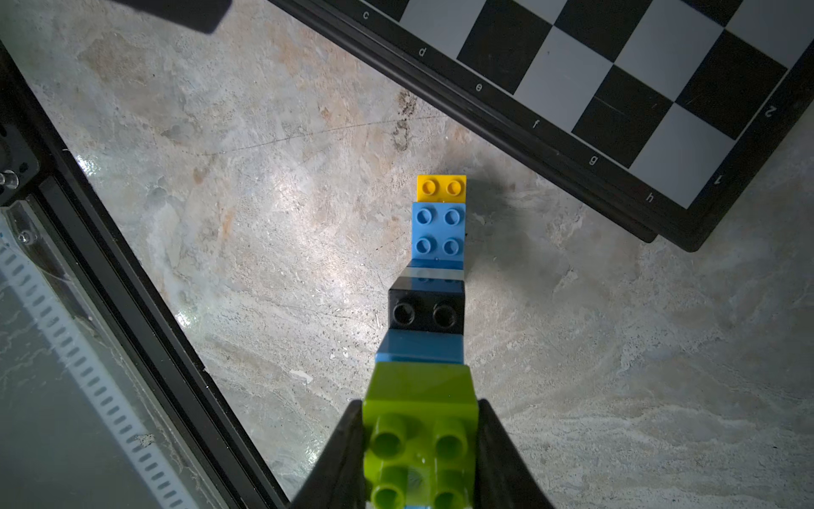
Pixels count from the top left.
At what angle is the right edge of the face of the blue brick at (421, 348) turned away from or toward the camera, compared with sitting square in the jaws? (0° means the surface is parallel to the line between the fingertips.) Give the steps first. Normal (right, down, forward): [-0.01, -0.97, -0.24]
Line between the fingertips: [1.00, 0.01, -0.03]
Result: 1 deg toward the camera
